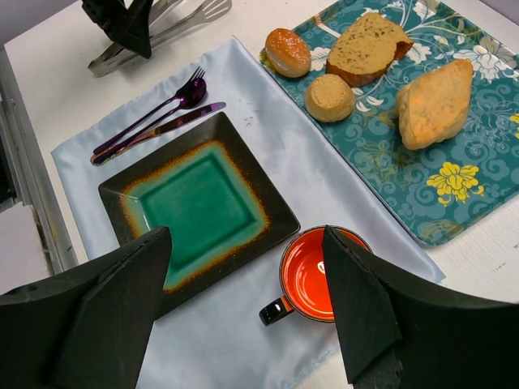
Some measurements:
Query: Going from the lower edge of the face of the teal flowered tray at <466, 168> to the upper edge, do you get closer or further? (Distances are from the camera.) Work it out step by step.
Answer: Normal (right, down, forward): (-0.18, -0.36, -0.91)
Result: Further
